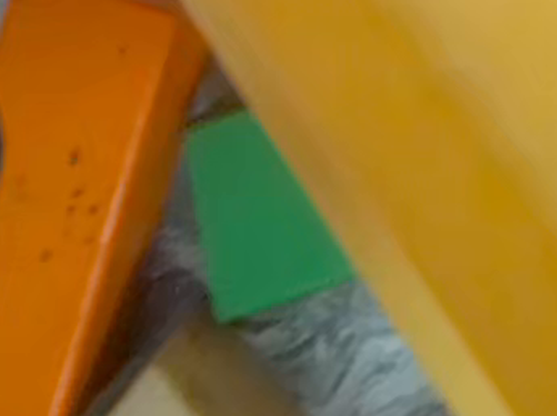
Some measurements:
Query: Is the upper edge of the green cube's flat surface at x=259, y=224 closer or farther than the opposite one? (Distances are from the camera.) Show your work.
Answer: Normal (right, down, forward): x=-0.21, y=0.19, z=-0.96
Result: closer
